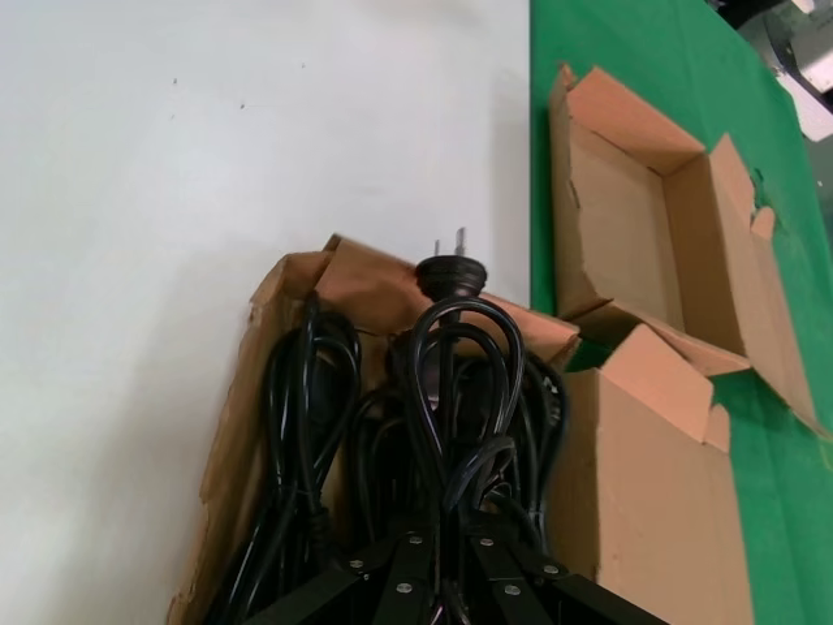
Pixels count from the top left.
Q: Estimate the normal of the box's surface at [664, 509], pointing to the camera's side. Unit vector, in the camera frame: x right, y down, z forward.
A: [0.66, -0.27, -0.70]
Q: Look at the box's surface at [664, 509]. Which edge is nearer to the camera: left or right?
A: The left edge
